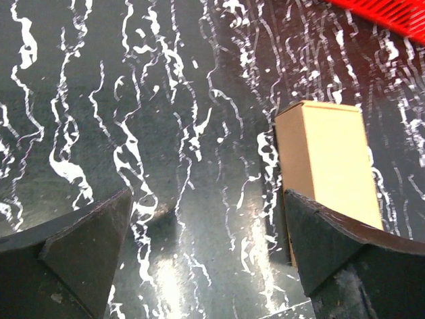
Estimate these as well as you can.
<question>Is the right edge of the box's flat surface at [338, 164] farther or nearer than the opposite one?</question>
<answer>Farther.</answer>
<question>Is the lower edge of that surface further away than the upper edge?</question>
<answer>No.</answer>
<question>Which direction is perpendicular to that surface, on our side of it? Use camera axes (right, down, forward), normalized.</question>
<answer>[0.37, -0.21, -0.91]</answer>
